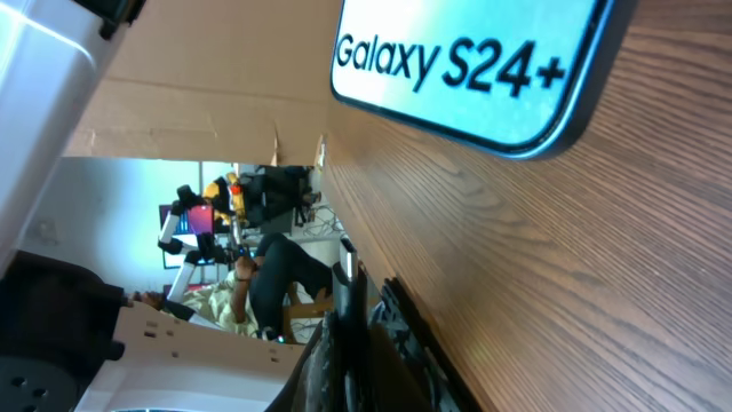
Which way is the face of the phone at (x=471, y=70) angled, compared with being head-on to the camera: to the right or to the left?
To the left.

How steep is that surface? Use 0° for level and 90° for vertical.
14°.

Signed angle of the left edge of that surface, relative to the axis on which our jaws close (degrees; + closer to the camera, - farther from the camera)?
-52

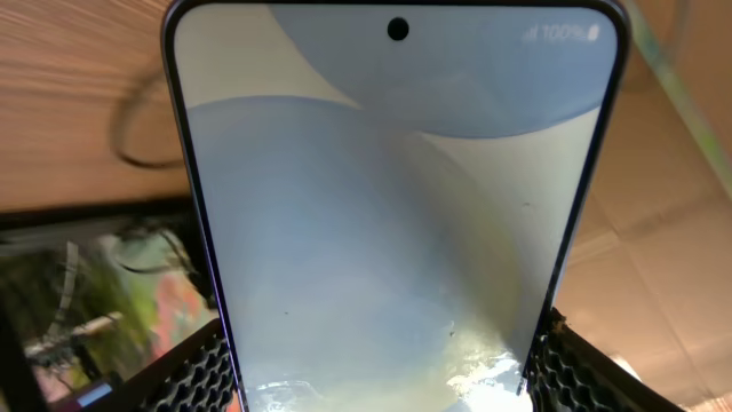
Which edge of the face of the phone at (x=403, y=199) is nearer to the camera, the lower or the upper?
The upper edge.

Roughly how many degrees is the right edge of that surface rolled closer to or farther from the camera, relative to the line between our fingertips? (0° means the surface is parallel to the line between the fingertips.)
0°.

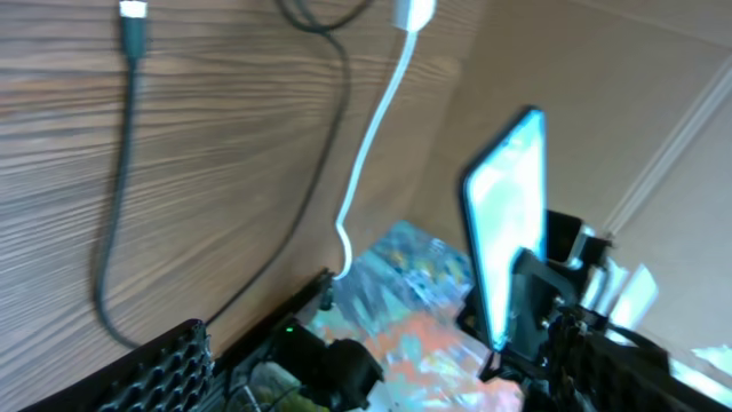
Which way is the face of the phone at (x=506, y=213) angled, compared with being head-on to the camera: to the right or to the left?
To the right.

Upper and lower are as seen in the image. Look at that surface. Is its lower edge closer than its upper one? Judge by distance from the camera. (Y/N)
N

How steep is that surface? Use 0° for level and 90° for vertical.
26°.

